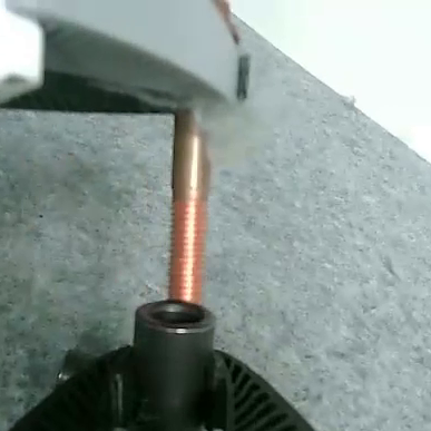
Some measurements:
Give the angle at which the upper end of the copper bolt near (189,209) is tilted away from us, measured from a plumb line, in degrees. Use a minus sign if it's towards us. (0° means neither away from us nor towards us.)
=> 21
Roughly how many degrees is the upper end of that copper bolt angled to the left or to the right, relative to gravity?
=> 22 deg to the left
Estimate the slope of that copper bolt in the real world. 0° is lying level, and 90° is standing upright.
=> 61 deg
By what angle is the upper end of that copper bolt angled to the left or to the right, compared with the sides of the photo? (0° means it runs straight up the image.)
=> 2 deg to the right
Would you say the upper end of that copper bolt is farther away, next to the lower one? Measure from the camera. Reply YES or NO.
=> NO
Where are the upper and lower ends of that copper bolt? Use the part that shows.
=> (193,111) and (185,302)
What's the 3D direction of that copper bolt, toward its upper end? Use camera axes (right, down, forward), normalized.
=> x=0.06, y=-0.95, z=-0.30
